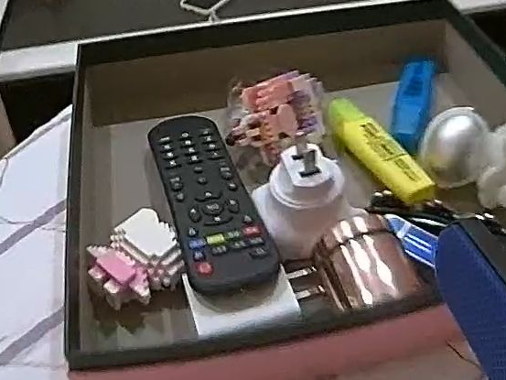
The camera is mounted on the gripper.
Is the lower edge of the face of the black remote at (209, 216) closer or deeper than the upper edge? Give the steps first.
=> Normal (right, down, forward): x=-0.05, y=-0.76, z=-0.65
Result: Closer
